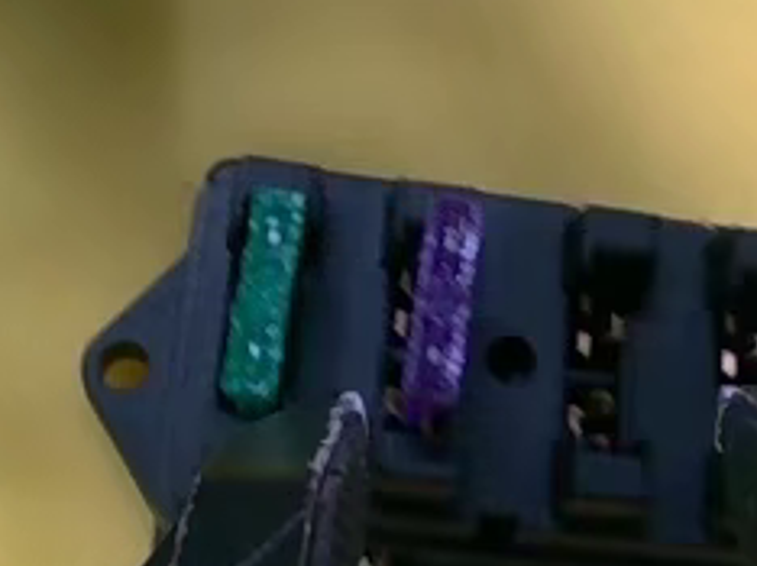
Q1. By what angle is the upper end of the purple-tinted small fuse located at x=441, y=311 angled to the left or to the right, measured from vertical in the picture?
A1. Right by 8 degrees.

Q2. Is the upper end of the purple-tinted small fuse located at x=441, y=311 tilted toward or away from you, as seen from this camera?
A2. Away.

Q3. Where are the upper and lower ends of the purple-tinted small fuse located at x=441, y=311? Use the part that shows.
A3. x=457, y=195 and x=425, y=427

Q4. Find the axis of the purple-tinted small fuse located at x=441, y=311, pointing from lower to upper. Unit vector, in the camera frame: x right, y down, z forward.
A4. x=0.14, y=-0.95, z=0.28

